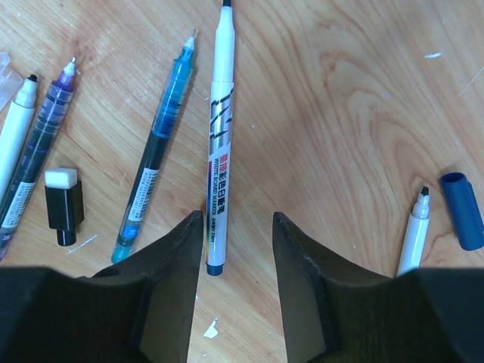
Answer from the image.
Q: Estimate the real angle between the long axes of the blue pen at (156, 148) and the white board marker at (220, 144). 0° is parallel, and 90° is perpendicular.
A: 19 degrees.
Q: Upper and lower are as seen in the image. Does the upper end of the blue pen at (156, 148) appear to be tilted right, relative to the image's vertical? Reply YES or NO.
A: YES
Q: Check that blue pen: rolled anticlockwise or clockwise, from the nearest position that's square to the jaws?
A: Clockwise.
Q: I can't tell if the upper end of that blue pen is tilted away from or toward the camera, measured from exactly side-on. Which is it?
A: Toward.
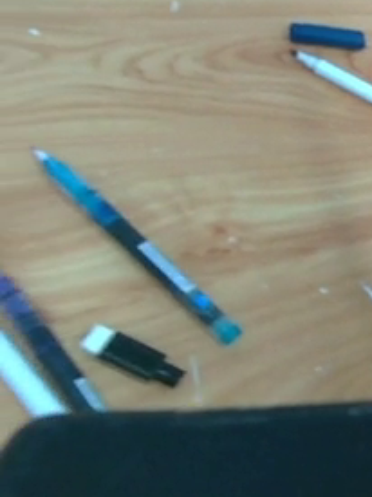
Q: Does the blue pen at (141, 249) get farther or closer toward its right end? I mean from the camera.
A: Closer.
